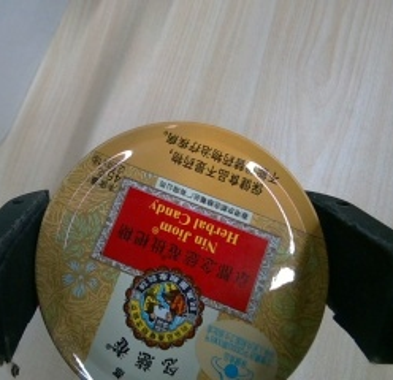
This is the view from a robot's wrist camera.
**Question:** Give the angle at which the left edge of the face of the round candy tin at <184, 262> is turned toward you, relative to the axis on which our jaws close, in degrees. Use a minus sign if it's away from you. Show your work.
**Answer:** Normal (right, down, forward): [0.13, -0.11, -0.99]
Line between the fingertips: [0.99, 0.00, 0.15]
Result: -1

